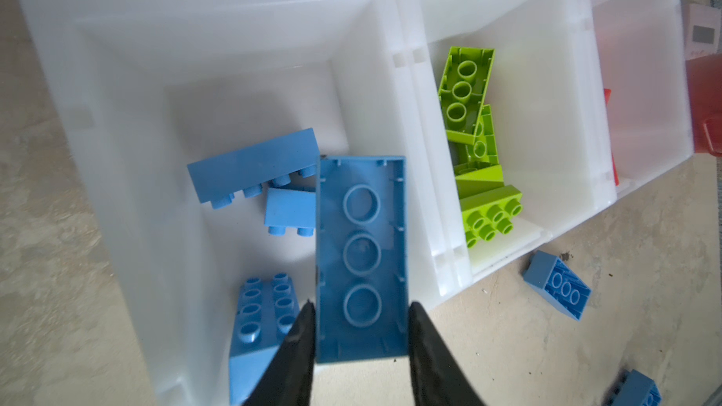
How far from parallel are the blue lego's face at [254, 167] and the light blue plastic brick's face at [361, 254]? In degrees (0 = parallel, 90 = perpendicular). 14°
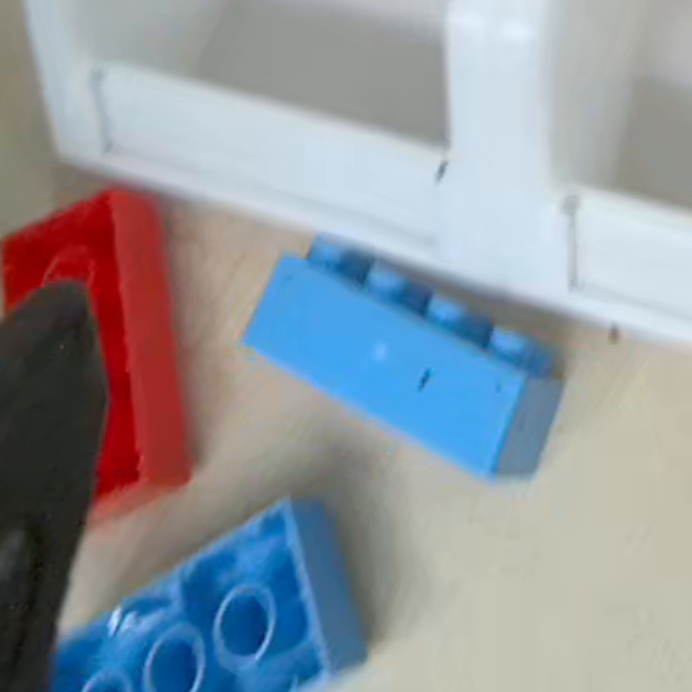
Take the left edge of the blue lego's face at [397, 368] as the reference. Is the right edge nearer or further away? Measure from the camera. nearer
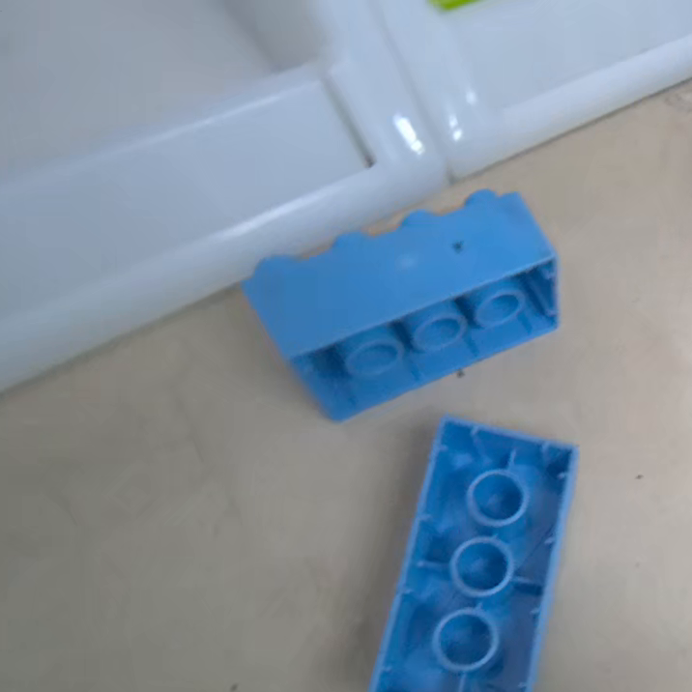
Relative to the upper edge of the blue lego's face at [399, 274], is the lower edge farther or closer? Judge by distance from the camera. closer
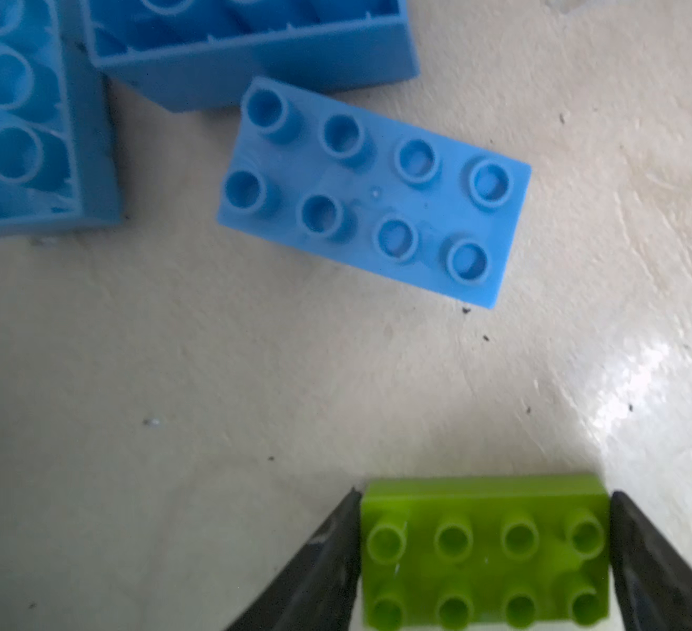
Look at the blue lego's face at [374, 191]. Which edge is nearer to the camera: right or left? right
